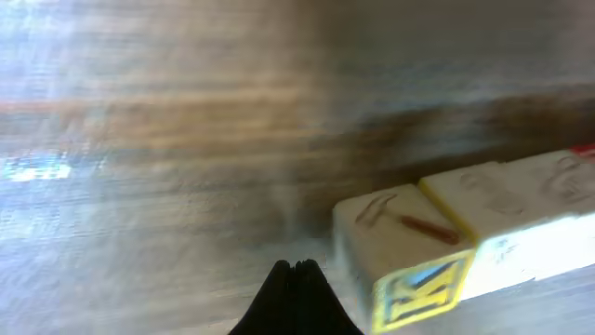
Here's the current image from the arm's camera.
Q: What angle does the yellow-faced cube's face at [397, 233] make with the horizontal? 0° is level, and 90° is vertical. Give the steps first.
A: Normal (right, down, forward): (-0.08, -0.75, -0.66)
Up: (0.24, 0.53, -0.82)
Result: 83 degrees
